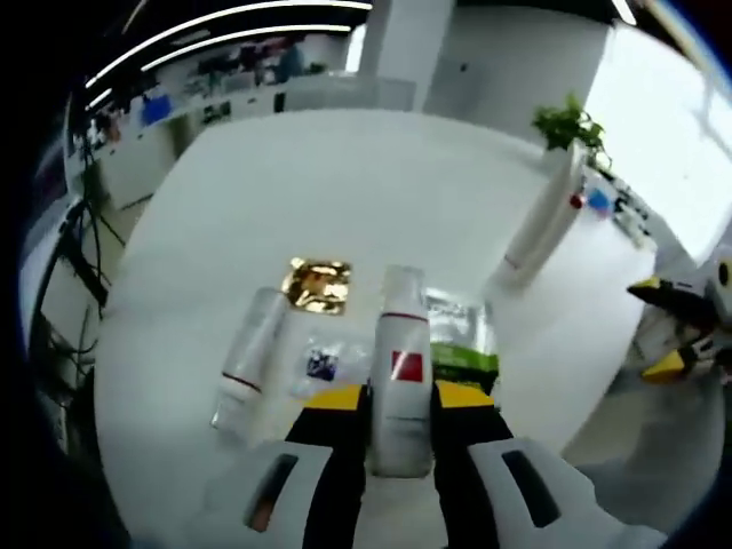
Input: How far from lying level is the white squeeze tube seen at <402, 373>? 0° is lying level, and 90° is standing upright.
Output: 0°.
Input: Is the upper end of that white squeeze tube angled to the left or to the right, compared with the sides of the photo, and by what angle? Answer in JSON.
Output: {"direction": "right", "degrees": 2}
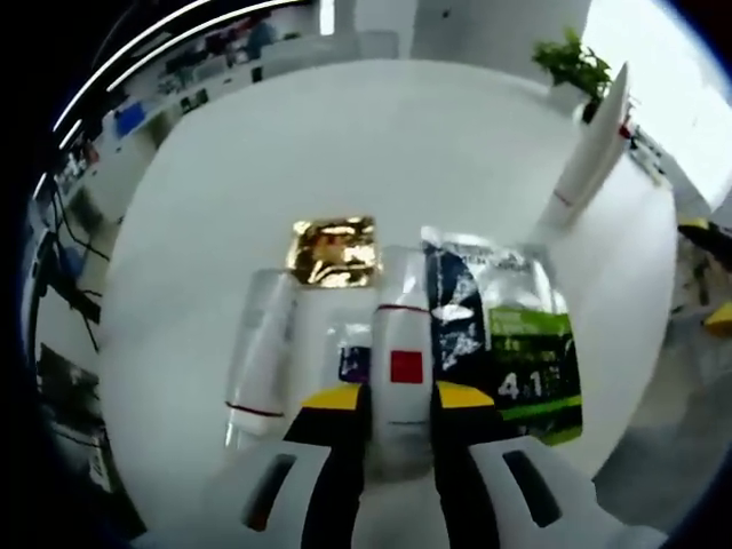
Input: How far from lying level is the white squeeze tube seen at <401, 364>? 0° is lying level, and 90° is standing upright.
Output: 4°.
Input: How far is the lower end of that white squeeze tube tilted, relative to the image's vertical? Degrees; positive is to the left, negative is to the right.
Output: 1
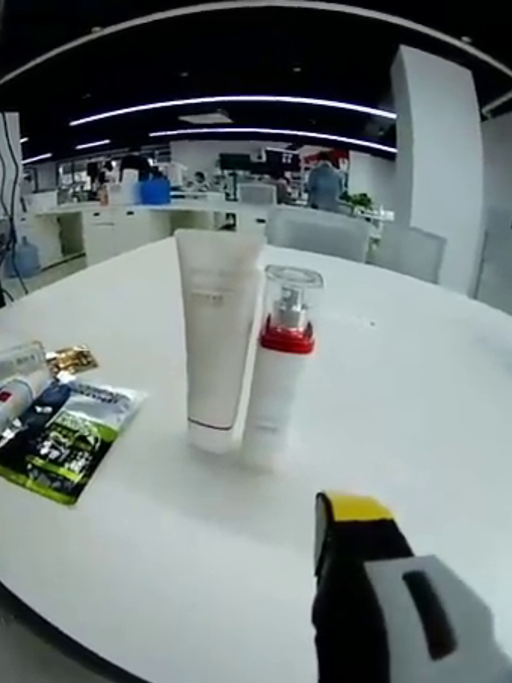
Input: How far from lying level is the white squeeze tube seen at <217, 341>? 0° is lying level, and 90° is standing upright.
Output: 86°.
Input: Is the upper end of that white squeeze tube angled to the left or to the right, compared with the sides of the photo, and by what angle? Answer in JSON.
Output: {"direction": "right", "degrees": 3}
